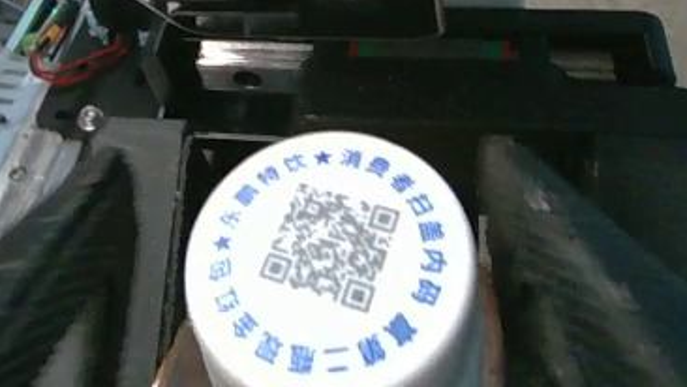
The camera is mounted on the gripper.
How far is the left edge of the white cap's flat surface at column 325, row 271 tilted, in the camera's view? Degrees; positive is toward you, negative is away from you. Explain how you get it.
Normal (right, down, forward): [-0.08, -0.40, -0.91]
Result: -6
